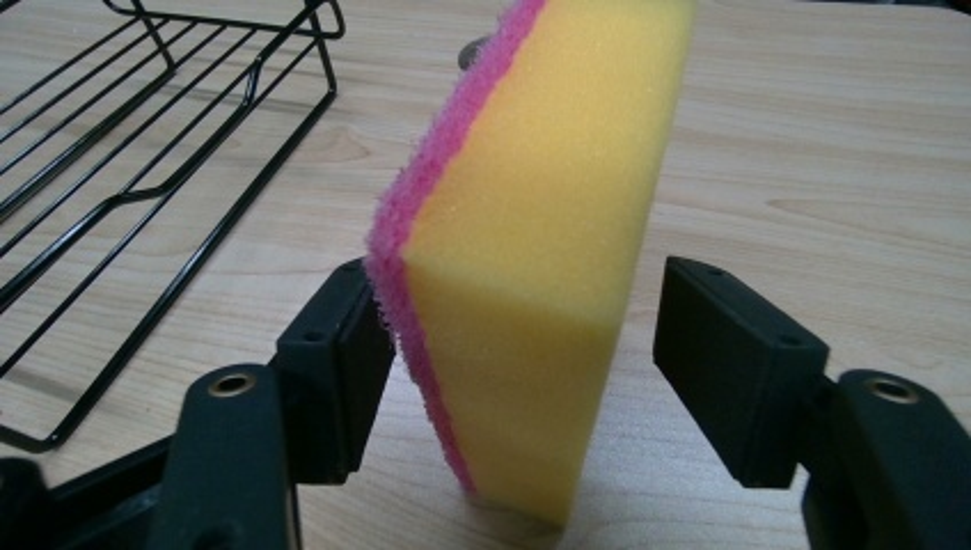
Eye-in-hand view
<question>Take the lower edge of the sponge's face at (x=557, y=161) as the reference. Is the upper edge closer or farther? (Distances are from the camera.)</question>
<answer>farther</answer>
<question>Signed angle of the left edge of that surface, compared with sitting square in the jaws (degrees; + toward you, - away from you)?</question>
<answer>0</answer>
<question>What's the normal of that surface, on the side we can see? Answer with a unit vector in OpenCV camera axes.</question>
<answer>[0.01, -0.55, -0.84]</answer>
